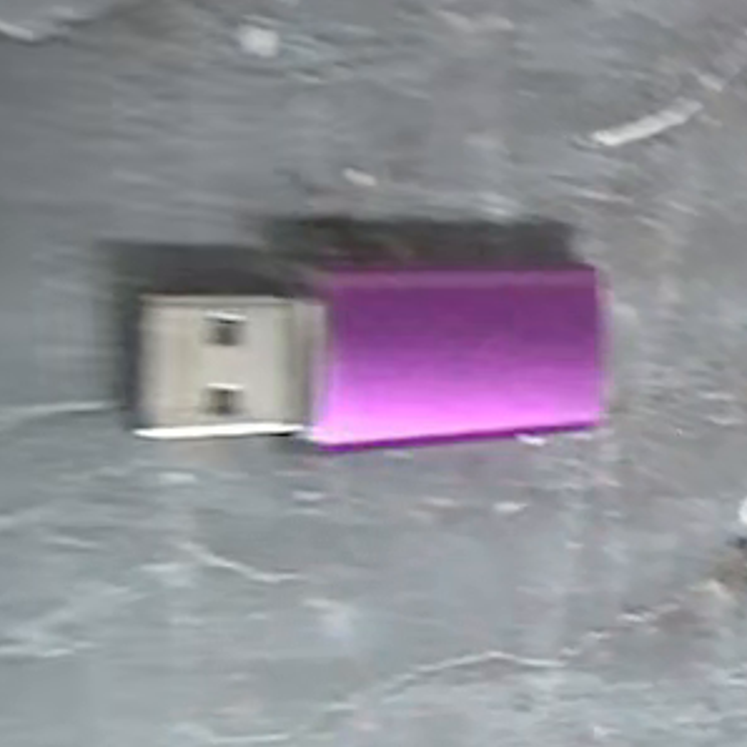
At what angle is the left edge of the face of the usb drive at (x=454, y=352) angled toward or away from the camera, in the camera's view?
Toward the camera by 30°
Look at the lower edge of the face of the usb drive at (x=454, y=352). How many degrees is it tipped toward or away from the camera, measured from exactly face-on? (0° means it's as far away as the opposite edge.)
Away from the camera by 5°
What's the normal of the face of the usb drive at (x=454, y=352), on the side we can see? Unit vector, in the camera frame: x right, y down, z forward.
x=0.47, y=0.09, z=-0.88
